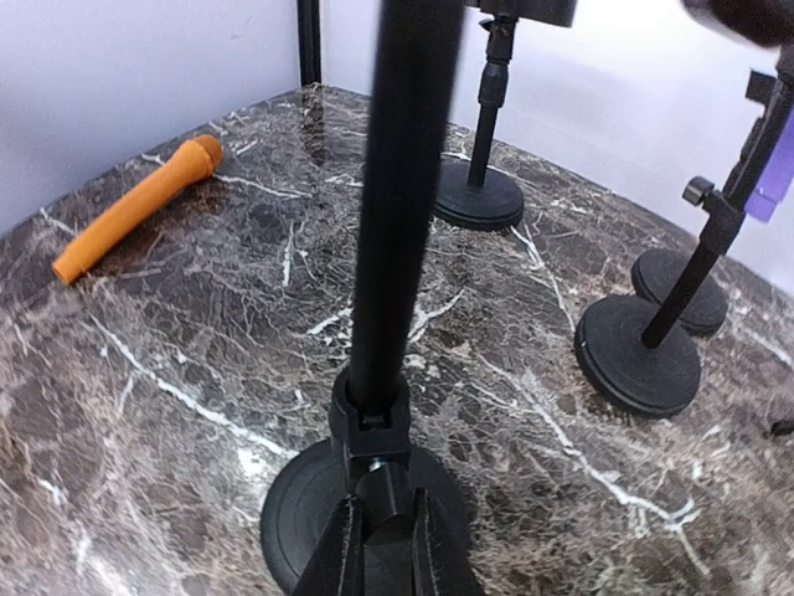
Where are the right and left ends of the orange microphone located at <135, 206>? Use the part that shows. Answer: <219, 143> and <57, 275>
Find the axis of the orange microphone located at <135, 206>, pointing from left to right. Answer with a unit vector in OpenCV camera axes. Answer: (0.43, -0.67, 0.60)
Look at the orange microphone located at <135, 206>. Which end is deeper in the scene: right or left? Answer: Right.
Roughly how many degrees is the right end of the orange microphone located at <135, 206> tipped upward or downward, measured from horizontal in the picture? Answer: Up by 39°.
